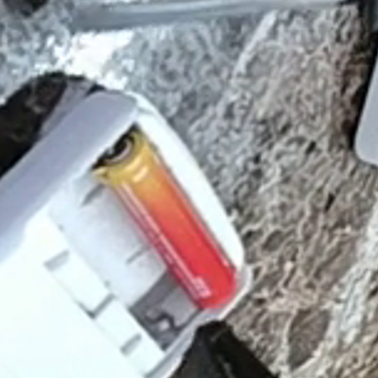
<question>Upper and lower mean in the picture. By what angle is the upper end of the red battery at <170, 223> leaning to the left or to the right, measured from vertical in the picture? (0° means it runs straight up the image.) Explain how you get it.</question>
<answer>Ends: upper <112, 143>; lower <229, 303>
Result: 36 degrees to the left</answer>
